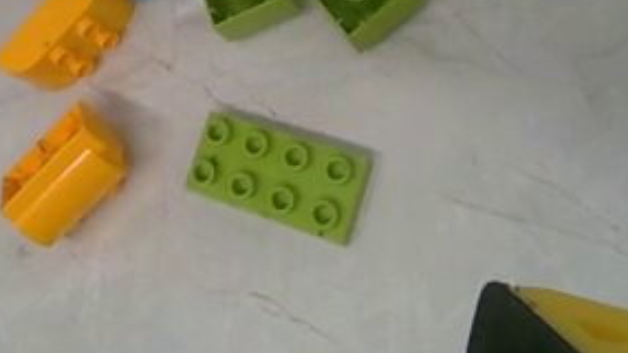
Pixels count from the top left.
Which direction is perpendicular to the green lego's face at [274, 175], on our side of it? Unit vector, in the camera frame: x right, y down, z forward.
(-0.25, -0.16, -0.96)
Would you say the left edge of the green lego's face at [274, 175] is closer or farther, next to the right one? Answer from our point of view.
farther
